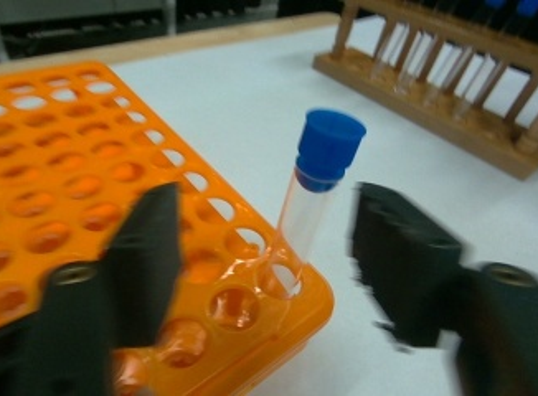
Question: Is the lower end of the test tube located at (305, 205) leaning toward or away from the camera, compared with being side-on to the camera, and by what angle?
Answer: Away by 46 deg

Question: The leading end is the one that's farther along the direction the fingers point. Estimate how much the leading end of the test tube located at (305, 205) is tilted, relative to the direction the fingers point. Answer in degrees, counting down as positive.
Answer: 63

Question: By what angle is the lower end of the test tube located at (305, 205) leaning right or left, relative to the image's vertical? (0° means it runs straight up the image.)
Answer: Left by 21 deg

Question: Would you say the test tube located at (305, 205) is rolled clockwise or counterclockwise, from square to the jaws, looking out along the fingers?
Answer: Clockwise

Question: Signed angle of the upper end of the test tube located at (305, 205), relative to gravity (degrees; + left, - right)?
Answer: -2

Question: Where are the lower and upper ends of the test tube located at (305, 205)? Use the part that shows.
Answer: (270, 294) and (341, 113)

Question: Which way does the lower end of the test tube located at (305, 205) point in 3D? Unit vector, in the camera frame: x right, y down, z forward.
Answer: [-0.20, 0.71, 0.68]

